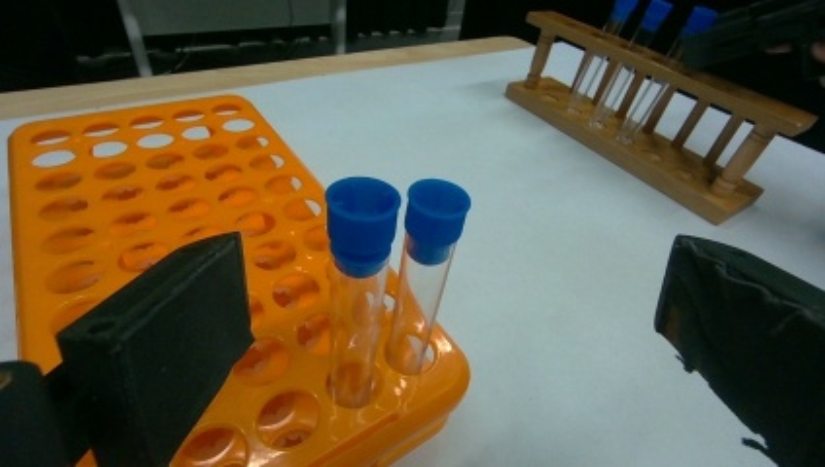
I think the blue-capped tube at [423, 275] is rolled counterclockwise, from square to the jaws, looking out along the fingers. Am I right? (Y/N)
N
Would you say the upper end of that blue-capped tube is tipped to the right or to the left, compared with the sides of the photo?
right
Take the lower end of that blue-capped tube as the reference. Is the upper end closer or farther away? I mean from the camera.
closer
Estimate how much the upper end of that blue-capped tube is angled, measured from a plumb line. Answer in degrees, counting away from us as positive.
2
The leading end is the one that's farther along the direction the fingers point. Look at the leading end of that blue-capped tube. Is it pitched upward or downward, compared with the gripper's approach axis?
down
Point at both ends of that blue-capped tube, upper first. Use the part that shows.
[445, 181] and [401, 372]
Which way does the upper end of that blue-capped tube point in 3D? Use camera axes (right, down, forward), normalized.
[0.14, -0.76, -0.63]
